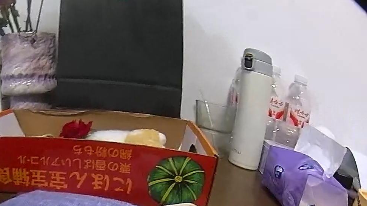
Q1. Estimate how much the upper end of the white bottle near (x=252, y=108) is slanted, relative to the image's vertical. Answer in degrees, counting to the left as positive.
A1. -7

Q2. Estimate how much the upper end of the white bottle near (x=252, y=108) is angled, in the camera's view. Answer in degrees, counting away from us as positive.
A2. -5

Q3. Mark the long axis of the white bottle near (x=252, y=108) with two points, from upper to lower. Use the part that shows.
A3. (x=257, y=49) and (x=242, y=167)

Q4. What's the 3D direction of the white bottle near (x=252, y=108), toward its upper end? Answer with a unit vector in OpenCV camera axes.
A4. x=0.11, y=-0.99, z=-0.12

